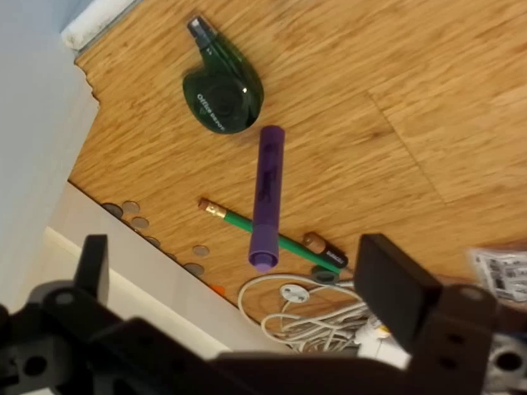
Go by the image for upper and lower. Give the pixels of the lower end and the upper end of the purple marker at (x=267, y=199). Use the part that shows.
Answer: (x=260, y=272) and (x=274, y=125)
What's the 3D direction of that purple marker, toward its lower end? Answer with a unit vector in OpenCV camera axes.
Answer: [-0.07, 0.74, -0.67]
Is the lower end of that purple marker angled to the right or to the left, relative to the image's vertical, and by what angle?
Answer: To the left by 5°
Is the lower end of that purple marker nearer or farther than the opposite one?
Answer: Nearer
